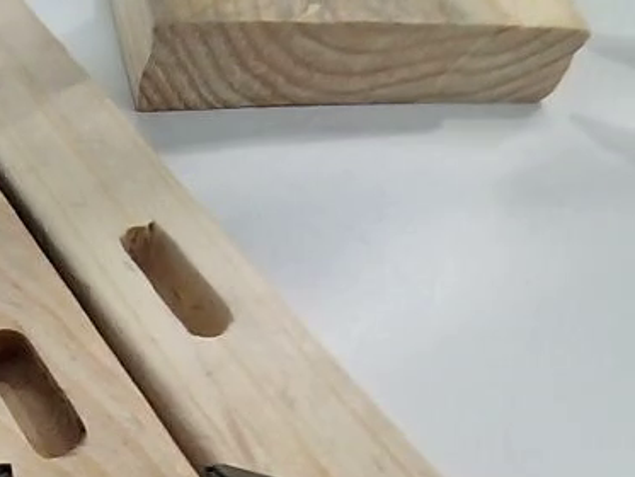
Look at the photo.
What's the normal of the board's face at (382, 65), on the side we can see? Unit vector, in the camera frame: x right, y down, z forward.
(0.32, 0.69, -0.65)
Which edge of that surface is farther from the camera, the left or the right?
right
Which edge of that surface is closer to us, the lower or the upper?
upper
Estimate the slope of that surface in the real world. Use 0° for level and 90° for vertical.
85 degrees
